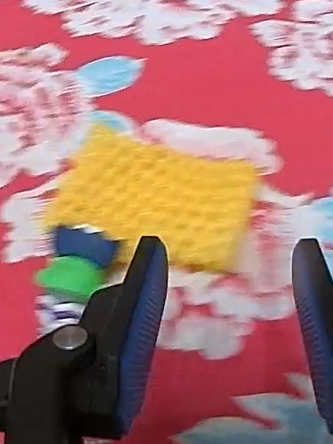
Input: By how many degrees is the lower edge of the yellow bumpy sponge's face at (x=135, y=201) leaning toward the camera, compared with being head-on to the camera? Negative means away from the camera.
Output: 22
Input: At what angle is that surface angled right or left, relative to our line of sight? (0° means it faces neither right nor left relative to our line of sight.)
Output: 8° left.
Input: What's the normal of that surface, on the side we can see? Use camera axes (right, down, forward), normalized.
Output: x=-0.06, y=-0.33, z=-0.94
